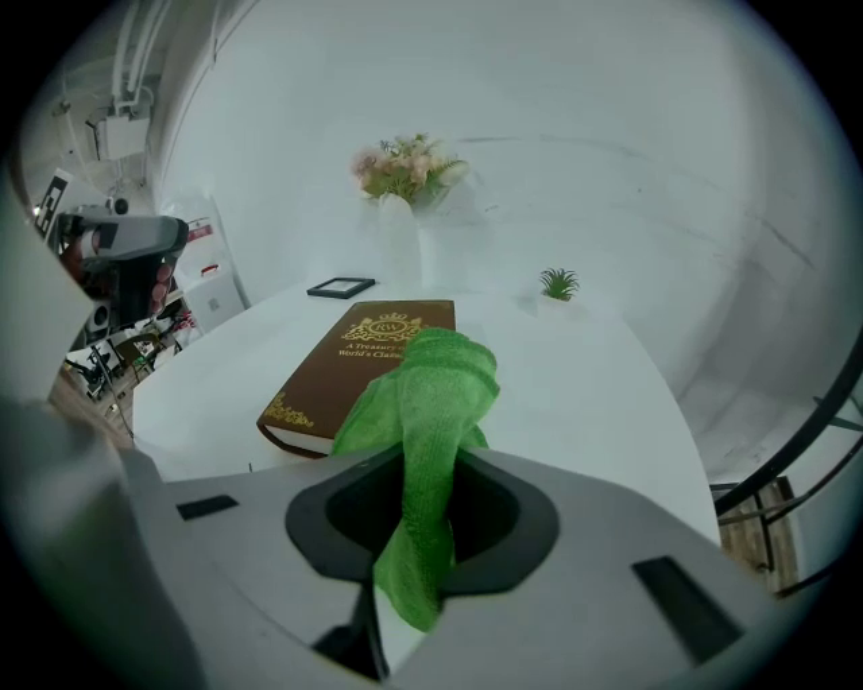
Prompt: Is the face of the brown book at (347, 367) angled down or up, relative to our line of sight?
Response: Up.

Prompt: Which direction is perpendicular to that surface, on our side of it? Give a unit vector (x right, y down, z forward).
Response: [-0.05, -0.81, -0.58]

